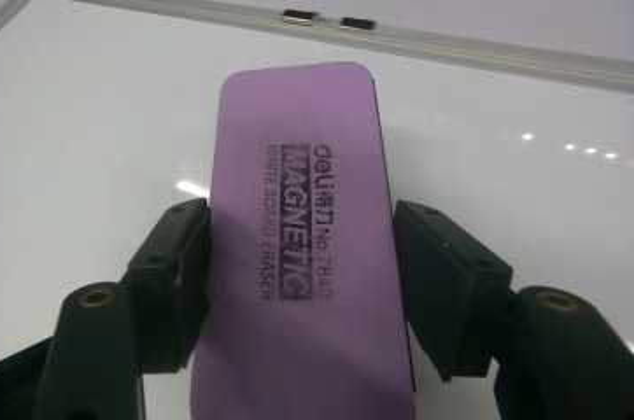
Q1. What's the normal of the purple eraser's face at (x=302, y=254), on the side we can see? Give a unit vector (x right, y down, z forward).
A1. (-0.01, -0.42, -0.91)

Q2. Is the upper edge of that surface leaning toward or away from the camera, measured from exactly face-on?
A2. Away from the camera.

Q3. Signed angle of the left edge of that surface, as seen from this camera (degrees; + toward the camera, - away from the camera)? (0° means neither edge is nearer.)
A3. -3

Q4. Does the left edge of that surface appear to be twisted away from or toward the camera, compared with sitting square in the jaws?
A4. Away from the camera.

